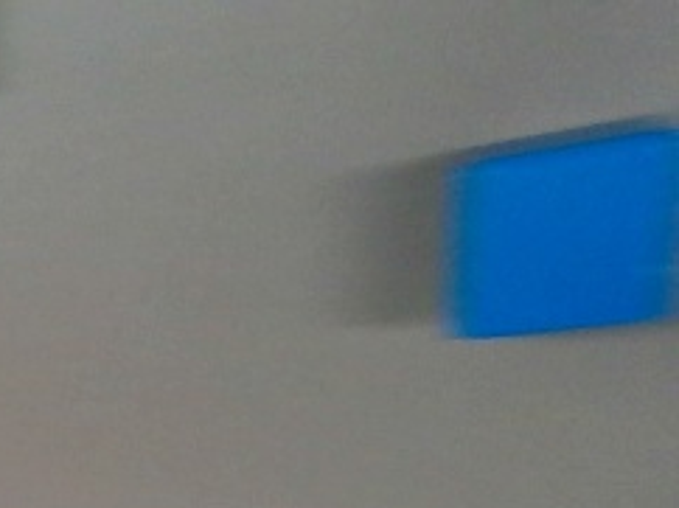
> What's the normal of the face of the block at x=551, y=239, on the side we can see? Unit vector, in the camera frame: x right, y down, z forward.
x=-0.11, y=0.13, z=-0.99
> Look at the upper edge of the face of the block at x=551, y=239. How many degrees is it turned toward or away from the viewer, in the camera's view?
8 deg toward
